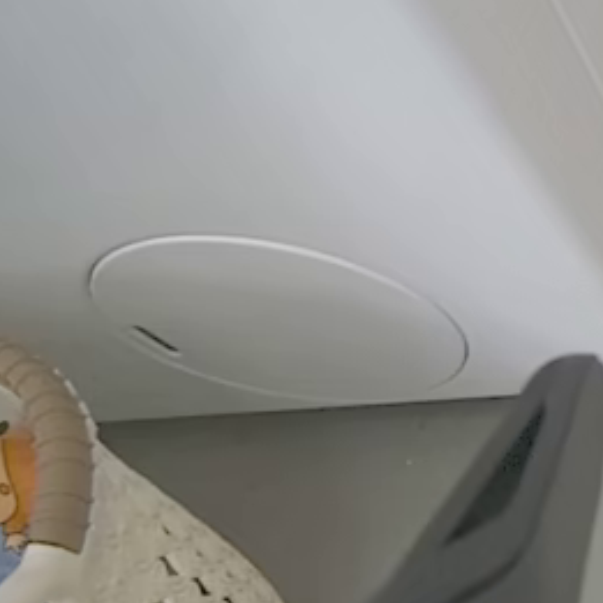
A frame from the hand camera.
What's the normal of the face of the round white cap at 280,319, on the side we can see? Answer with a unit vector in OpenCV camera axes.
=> x=-0.23, y=0.87, z=-0.44
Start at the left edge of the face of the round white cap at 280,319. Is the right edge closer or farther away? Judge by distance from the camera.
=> closer
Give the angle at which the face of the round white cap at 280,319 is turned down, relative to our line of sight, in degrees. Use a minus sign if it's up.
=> 64
